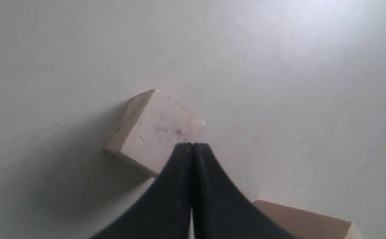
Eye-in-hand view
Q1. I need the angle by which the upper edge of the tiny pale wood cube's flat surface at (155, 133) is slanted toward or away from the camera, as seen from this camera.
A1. 5° away

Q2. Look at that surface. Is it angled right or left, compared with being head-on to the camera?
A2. right

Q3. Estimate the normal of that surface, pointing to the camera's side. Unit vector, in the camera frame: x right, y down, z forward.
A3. x=0.51, y=-0.12, z=-0.85

